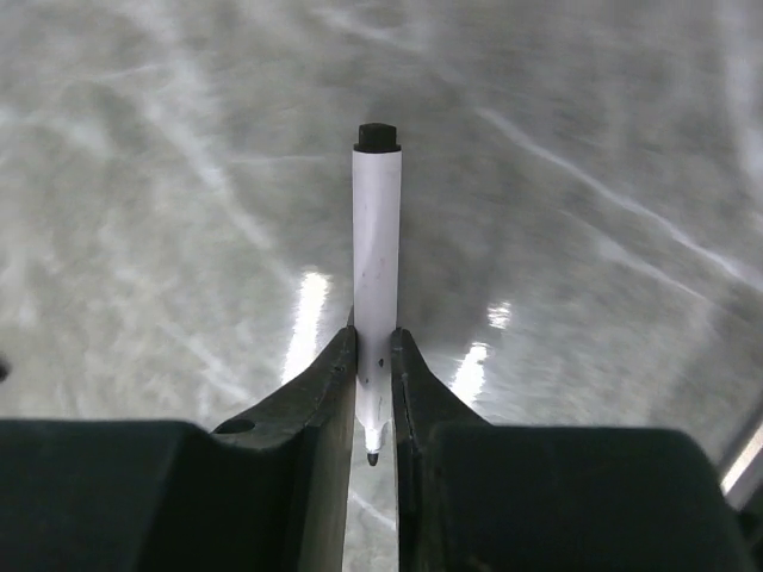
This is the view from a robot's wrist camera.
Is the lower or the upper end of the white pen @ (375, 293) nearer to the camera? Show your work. Ends: upper (379, 124); lower (371, 465)
Axis, lower to upper (right, down, forward): (0.03, -0.91, -0.41)
Result: upper
